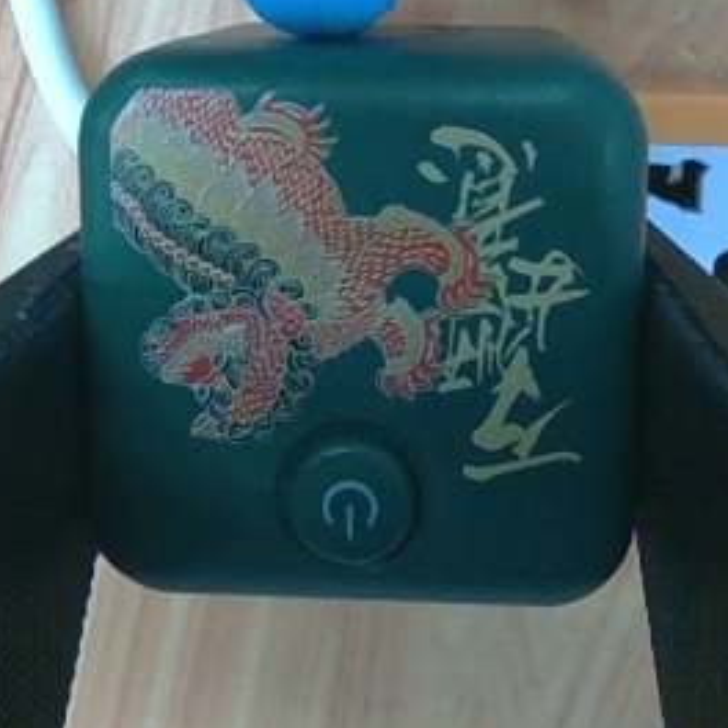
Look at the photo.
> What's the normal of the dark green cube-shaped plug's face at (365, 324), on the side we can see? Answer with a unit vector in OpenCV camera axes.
[-0.11, 0.26, -0.96]
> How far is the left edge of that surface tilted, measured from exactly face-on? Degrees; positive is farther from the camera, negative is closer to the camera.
6
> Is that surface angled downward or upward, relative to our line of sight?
down
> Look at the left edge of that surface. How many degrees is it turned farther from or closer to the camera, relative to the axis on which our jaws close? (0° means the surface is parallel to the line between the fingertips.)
3° farther
